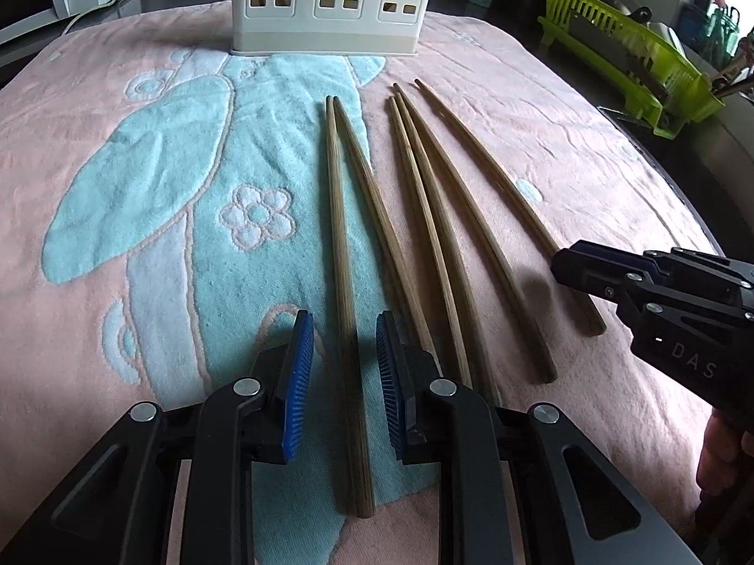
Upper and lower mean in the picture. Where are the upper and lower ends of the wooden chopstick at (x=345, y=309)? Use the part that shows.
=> (x=328, y=96) and (x=364, y=518)
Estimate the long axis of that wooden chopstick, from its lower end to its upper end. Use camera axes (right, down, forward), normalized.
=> x=-0.12, y=-0.87, z=0.48
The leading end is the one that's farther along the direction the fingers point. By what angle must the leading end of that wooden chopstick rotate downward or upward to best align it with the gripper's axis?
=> Turn it 37 degrees downward
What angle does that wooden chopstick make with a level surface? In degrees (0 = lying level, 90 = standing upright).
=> 1 degree
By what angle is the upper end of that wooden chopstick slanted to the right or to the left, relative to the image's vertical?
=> 5 degrees to the left
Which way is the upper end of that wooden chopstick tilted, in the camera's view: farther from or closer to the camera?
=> Farther from the camera
